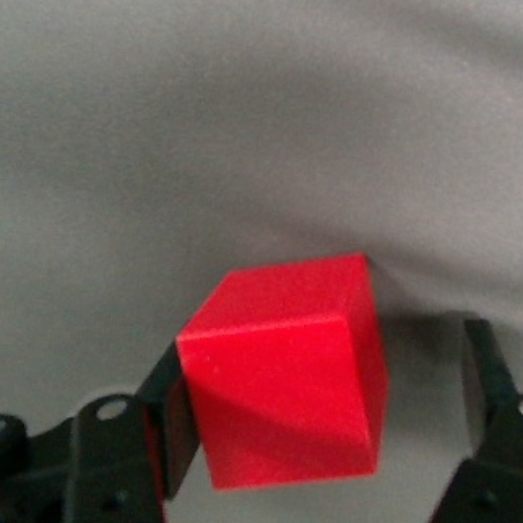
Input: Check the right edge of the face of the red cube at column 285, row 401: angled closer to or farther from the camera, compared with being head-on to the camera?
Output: Closer to the camera
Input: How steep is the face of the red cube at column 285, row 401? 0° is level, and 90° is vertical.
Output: 2°
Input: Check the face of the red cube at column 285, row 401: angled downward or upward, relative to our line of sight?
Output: Downward
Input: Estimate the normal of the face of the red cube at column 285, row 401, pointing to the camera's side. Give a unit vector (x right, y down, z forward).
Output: x=-0.19, y=0.31, z=-0.93
